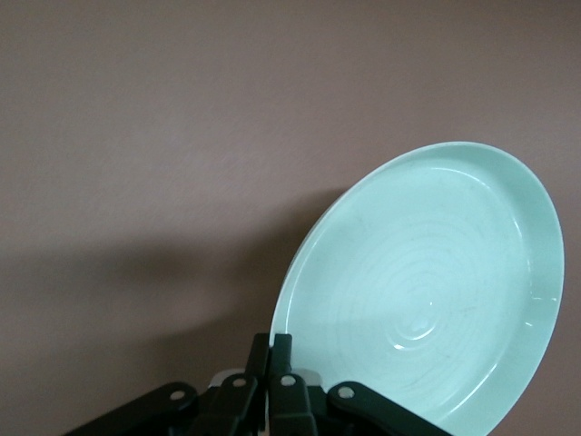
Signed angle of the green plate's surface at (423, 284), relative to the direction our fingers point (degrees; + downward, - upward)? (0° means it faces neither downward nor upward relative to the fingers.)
8
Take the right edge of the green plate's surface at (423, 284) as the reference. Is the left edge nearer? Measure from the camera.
yes
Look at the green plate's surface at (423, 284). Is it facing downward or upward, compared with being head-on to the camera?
down
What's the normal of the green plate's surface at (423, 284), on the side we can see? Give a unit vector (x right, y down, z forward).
x=0.31, y=0.20, z=-0.93
